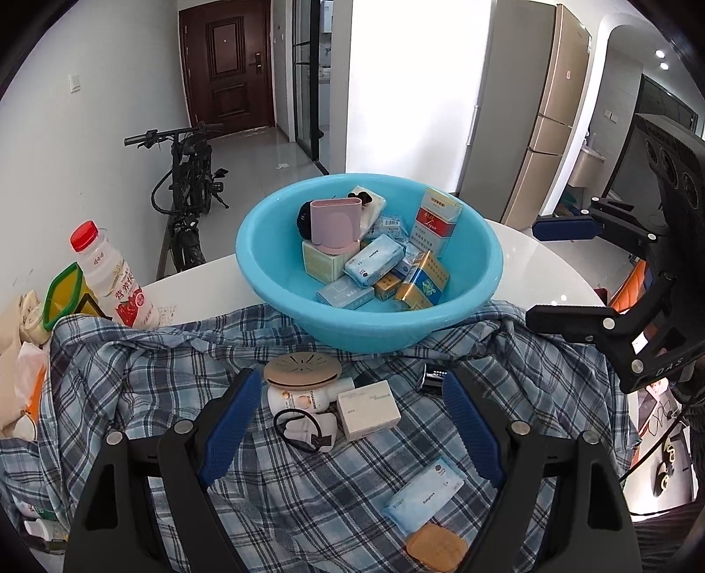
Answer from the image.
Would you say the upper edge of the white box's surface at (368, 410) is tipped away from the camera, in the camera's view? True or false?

True.

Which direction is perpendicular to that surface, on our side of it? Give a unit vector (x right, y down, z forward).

[0.05, -0.66, -0.75]

